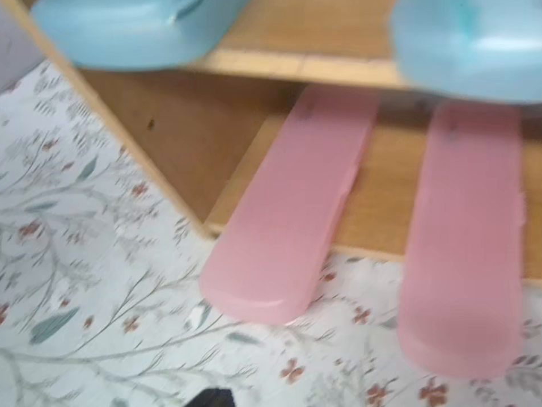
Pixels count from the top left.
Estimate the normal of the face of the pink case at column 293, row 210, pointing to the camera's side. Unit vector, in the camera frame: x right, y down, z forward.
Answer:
x=-0.26, y=-0.61, z=-0.75
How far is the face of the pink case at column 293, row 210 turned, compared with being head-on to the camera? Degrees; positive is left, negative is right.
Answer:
16
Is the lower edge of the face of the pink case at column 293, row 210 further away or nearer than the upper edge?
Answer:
Nearer
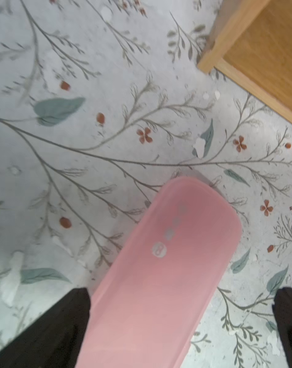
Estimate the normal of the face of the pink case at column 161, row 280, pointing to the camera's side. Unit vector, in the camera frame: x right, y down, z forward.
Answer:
x=0.16, y=-0.02, z=-0.99
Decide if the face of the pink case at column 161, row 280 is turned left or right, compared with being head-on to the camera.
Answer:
Right
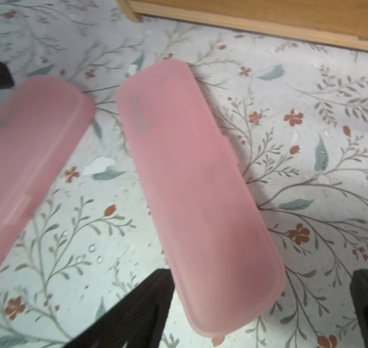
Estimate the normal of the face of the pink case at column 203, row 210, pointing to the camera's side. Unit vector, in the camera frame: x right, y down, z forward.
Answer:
x=-0.42, y=-0.25, z=-0.87
